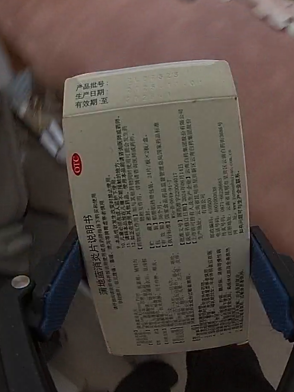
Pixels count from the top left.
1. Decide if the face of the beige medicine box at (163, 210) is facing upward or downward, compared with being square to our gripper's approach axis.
up
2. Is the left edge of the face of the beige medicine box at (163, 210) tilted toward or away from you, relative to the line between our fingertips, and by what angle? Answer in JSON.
{"direction": "toward", "degrees": 1}
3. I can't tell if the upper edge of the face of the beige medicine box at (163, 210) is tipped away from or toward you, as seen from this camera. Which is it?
toward
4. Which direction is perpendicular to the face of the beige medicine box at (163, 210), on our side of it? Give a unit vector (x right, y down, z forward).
[-0.05, 0.16, -0.99]
